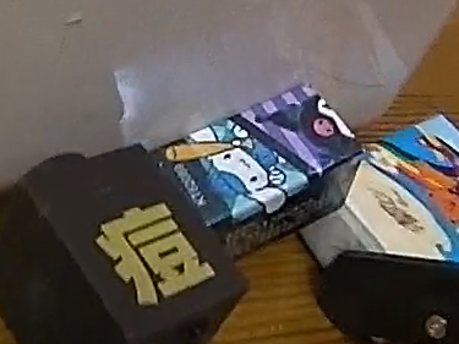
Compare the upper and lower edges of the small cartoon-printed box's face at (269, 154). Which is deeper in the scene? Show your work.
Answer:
Normal (right, down, forward): x=0.27, y=-0.65, z=-0.71
Result: upper
